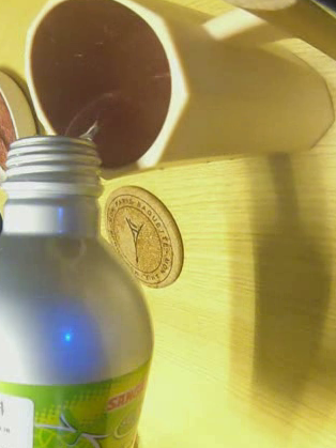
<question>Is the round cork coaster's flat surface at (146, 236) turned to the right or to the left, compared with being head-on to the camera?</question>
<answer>to the left</answer>
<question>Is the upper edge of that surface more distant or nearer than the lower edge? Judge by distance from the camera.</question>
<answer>nearer</answer>
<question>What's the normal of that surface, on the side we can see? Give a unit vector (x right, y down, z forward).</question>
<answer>[-0.69, 0.26, -0.67]</answer>
